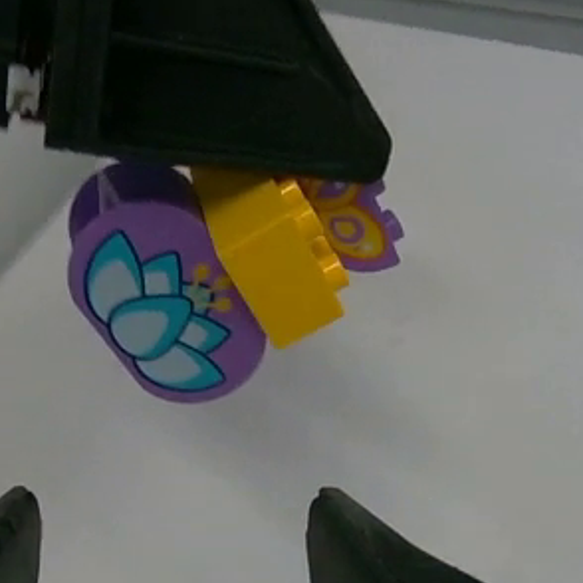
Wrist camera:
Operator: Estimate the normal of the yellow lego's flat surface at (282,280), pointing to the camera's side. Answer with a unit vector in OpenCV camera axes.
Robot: (0.17, 0.40, -0.90)
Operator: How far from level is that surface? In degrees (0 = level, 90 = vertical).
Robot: 68°
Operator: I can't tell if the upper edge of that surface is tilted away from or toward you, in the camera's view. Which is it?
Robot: toward
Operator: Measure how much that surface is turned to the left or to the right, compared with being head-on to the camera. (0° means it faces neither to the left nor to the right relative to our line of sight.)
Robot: 10° right
